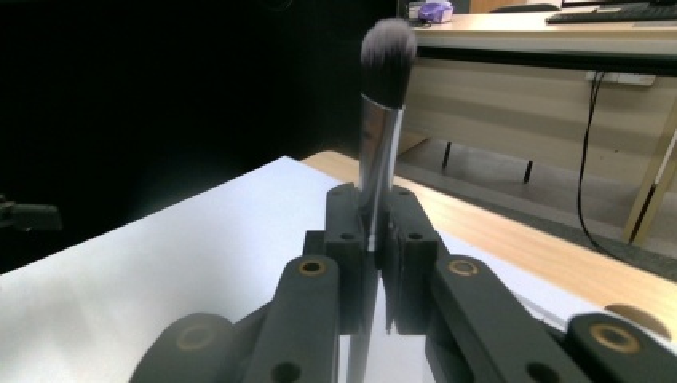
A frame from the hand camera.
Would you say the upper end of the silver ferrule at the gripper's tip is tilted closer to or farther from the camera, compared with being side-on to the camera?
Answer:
Closer to the camera
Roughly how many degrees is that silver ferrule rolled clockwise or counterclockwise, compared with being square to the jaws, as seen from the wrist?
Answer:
Clockwise by 1 degree
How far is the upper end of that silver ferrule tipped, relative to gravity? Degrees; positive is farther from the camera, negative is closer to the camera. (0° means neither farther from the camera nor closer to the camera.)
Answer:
5
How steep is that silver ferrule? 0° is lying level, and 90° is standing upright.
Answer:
81 degrees
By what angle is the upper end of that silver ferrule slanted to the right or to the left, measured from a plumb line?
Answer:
To the right by 7 degrees
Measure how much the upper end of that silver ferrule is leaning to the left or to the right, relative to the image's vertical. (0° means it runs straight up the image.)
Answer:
To the right by 4 degrees
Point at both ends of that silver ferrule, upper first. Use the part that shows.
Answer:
[383, 95] and [371, 251]
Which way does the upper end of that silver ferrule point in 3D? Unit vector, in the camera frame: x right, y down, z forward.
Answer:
(0.02, -0.89, -0.45)
